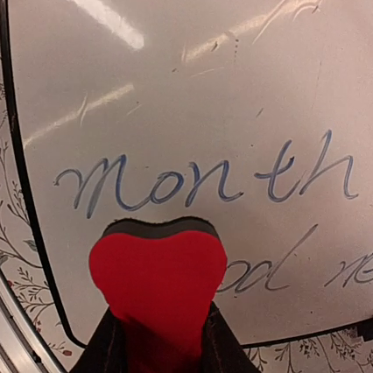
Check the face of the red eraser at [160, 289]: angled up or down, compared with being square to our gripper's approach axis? Up
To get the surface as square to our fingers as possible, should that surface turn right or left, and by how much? Turn it 1 degree right
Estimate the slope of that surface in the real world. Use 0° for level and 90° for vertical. 25 degrees
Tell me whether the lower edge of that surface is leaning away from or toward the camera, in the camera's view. Away
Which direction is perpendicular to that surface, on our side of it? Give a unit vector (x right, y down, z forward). [0.07, 0.12, -0.99]
